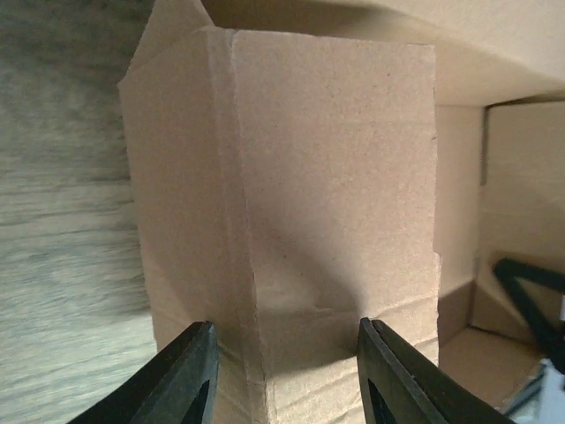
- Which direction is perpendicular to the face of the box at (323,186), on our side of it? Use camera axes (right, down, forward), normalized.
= x=0.51, y=0.13, z=-0.85
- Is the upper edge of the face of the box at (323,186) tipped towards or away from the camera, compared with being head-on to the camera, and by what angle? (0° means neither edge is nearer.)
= 5° towards
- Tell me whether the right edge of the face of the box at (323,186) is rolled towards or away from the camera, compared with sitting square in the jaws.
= away
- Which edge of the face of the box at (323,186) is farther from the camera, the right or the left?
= right
